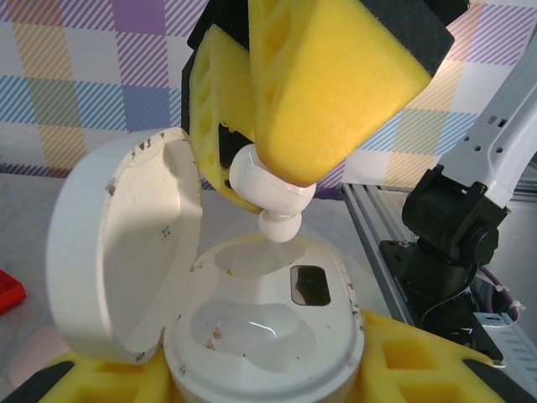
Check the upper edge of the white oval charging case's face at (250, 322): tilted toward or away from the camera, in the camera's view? Away
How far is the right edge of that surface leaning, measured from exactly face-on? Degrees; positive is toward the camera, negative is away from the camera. 4
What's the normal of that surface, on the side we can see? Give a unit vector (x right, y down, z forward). x=-0.02, y=-0.91, z=-0.41
